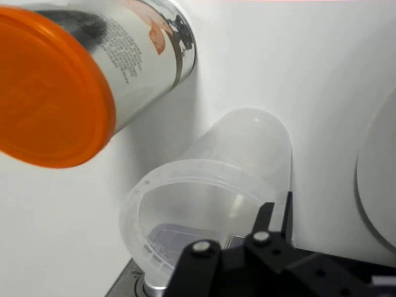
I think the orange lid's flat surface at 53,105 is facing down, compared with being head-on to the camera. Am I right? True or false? true
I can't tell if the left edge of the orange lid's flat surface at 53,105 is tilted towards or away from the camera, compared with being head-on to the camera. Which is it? away from the camera
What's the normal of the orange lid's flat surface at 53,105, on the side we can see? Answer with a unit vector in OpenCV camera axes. x=-0.32, y=0.46, z=-0.83
